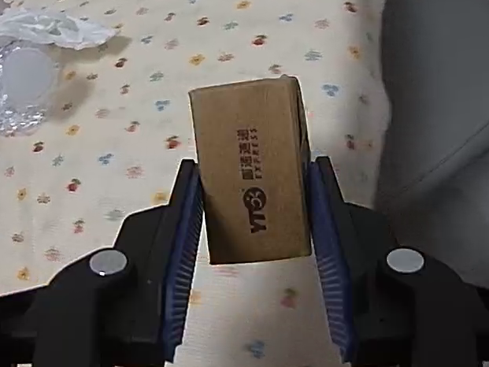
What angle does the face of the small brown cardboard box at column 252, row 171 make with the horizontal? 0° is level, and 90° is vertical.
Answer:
44°
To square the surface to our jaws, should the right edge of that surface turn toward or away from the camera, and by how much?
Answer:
Turn it 4° away from the camera
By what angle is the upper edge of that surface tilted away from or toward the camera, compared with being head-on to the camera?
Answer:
11° toward the camera
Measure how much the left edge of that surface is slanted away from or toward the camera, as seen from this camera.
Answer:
4° away from the camera
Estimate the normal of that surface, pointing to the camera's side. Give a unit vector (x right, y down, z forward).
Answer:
x=-0.08, y=0.21, z=-0.97
